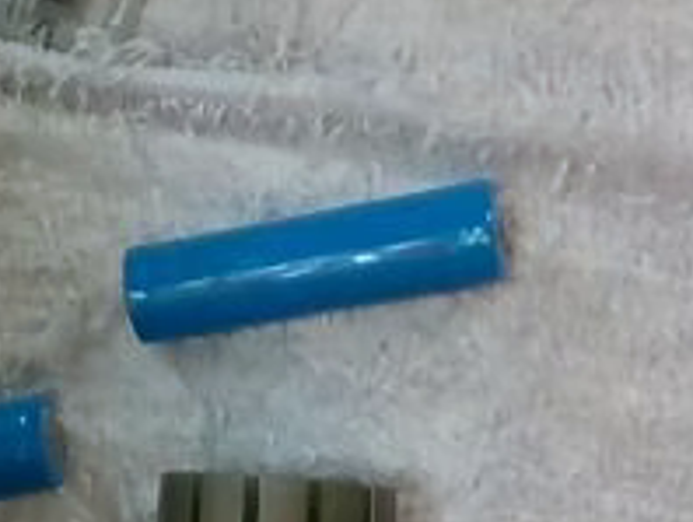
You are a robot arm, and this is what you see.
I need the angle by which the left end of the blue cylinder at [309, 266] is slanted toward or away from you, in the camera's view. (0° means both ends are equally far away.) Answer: away by 8°
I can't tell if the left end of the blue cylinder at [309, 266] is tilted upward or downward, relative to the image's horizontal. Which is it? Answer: down
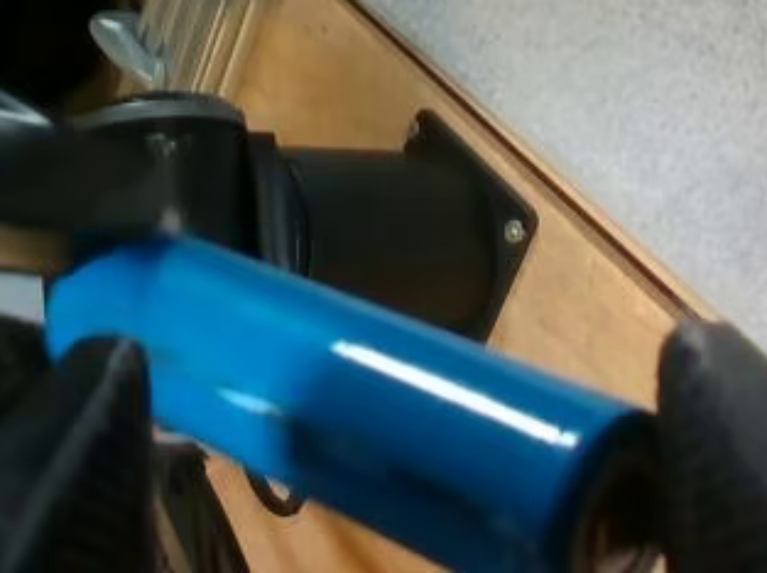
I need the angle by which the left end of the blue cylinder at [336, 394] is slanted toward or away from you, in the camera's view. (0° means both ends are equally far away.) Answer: away by 43°
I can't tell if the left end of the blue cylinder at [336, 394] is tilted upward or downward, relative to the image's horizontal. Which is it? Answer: up
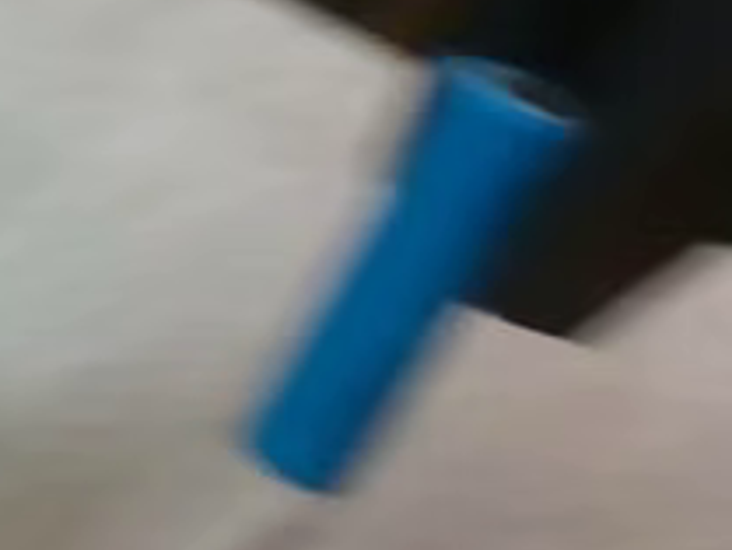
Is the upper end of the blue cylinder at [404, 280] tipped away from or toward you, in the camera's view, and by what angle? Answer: toward by 28°
